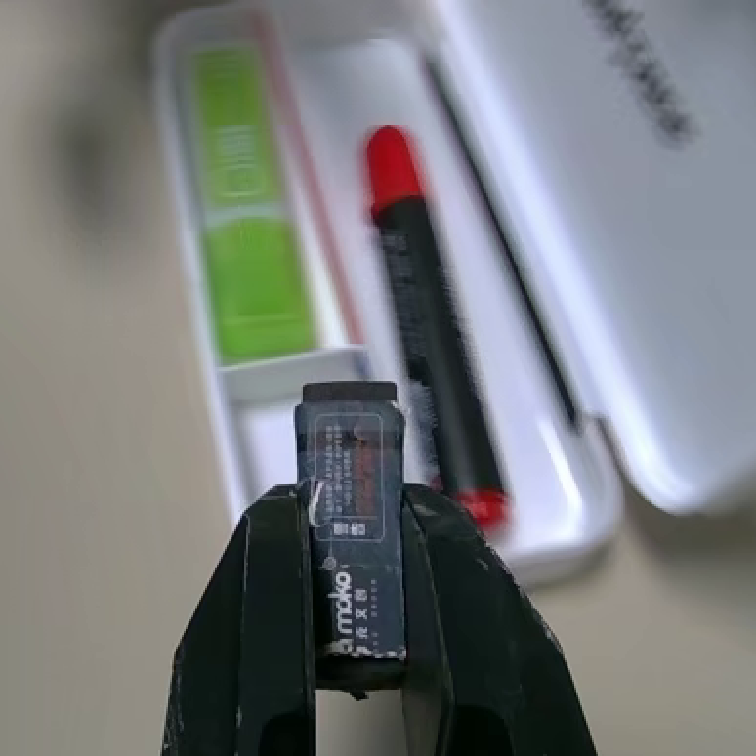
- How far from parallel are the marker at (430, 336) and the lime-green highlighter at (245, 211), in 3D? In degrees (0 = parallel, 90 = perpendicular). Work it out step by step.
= Ends: upper (379, 127); lower (477, 533)
Axis, lower to upper (right, down, forward): x=-0.18, y=-0.85, z=0.49
Other ends: upper (222, 47); lower (266, 358)
Other axis, lower to upper: x=-0.18, y=-0.86, z=0.47
Result: 1 deg.
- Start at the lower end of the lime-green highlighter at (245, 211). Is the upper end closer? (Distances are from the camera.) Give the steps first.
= Ends: upper (222, 47); lower (266, 358)
Axis, lower to upper (right, down, forward): x=-0.18, y=-0.86, z=0.47
Result: No.
